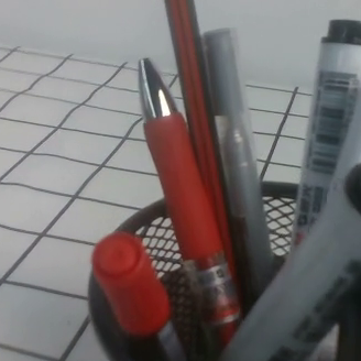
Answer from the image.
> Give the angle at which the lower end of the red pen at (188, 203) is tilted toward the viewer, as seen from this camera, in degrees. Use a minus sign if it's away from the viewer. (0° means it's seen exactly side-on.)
-2
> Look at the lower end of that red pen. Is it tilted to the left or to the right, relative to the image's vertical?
Right
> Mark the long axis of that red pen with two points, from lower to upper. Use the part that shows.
(232, 344) and (142, 59)
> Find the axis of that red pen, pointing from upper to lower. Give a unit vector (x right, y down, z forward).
x=0.30, y=0.95, z=0.00
